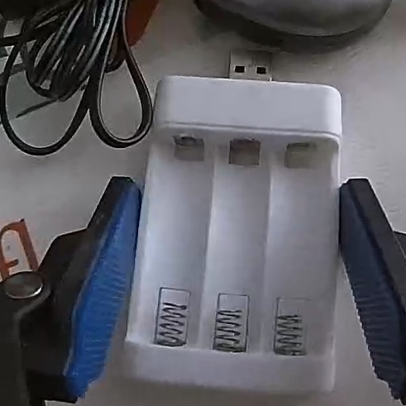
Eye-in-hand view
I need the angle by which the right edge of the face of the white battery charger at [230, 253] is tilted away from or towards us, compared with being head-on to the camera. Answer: 0°
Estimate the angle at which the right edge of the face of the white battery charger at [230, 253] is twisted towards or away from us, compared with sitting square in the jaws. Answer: 0°
